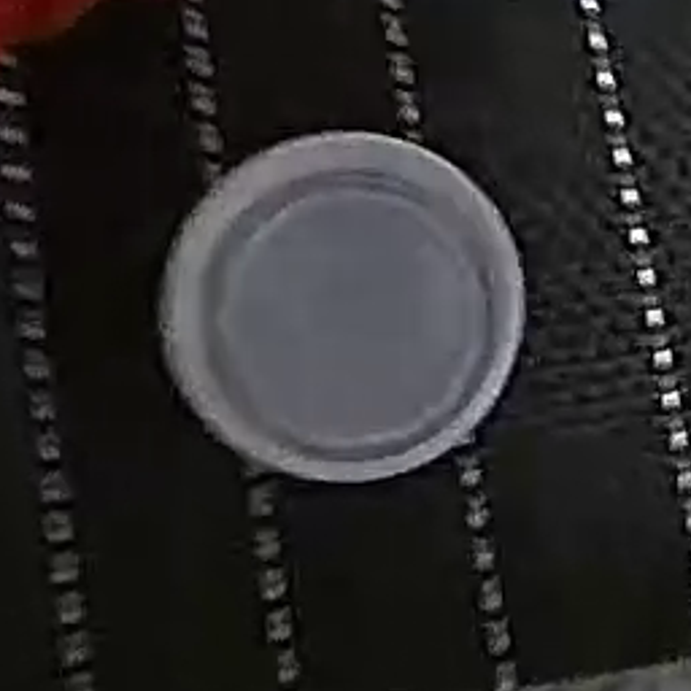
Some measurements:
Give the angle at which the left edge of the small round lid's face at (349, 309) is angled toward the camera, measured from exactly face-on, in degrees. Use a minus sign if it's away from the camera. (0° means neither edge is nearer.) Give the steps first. Normal (right, down, forward): x=-0.17, y=0.13, z=-0.98
Result: -10
